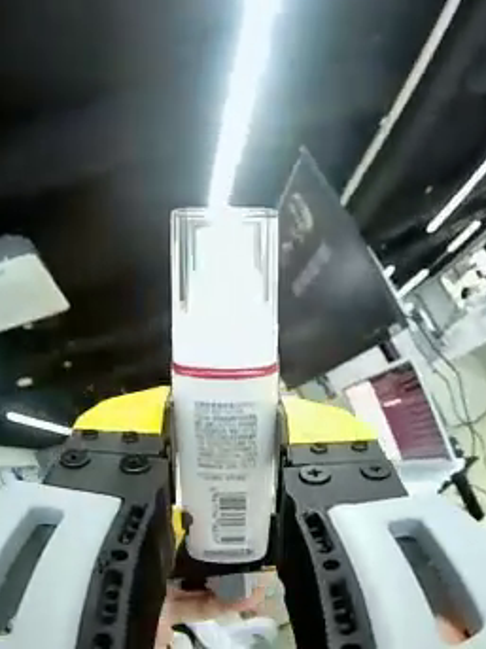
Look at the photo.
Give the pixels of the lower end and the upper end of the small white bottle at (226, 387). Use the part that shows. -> (227, 562) and (225, 208)
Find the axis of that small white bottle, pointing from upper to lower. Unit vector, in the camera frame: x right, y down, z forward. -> [0.00, 0.98, 0.19]
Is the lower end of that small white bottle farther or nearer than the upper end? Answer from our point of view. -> Farther.
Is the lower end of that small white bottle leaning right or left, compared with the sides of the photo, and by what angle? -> 0°.
